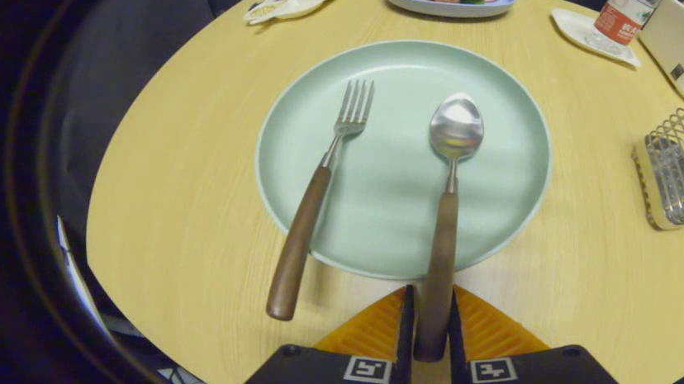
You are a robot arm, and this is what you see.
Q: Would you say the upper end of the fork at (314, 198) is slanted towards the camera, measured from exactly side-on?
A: No
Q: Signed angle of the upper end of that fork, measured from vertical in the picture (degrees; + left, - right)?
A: -22
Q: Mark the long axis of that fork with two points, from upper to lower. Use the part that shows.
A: (372, 81) and (277, 319)
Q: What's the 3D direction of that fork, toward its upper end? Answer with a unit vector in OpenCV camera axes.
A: (0.24, -0.78, 0.58)
